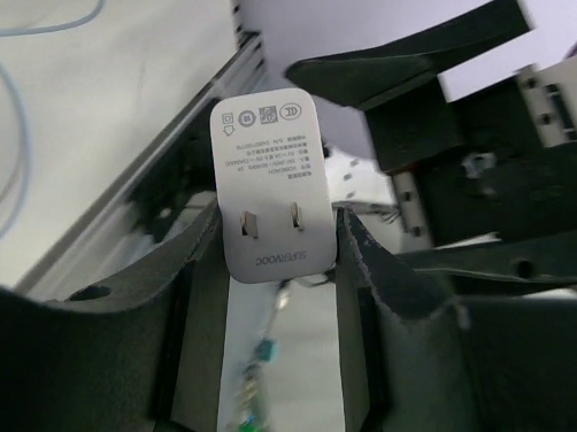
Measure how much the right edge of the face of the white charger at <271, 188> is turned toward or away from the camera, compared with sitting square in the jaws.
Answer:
1° away from the camera.
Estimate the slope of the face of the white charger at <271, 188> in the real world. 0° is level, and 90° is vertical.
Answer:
78°.
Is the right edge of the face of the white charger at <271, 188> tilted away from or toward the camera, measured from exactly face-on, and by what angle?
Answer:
4° toward the camera.
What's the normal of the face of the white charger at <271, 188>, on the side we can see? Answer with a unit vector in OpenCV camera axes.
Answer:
(-0.03, -0.06, -1.00)
